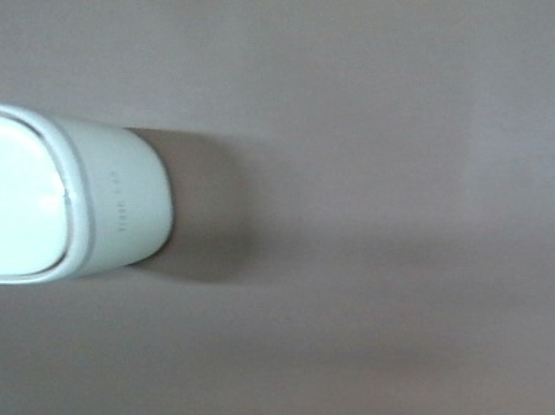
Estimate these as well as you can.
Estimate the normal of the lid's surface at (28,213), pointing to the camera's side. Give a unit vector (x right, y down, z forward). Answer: x=-0.35, y=0.10, z=-0.93
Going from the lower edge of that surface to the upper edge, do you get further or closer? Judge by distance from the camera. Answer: Closer
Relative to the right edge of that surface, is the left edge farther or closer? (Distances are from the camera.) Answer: Farther
